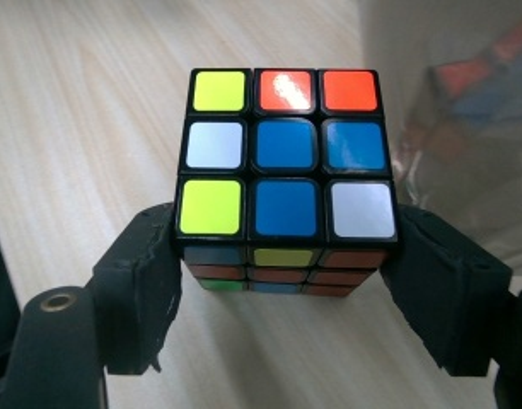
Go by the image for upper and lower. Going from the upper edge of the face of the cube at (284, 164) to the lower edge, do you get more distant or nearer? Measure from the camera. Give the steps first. Normal (right, down, forward): [0.01, -0.37, -0.93]
Result: nearer
